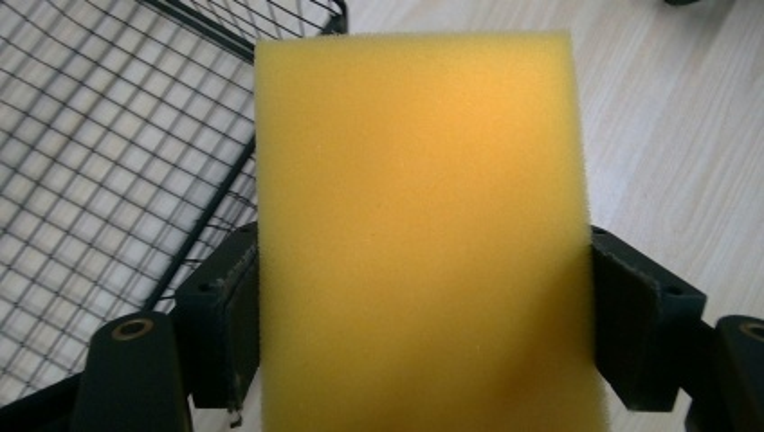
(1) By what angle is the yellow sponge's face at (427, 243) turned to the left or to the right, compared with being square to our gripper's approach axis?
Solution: 1° to the right
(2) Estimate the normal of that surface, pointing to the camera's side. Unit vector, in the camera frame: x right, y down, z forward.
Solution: [0.02, -0.04, -1.00]
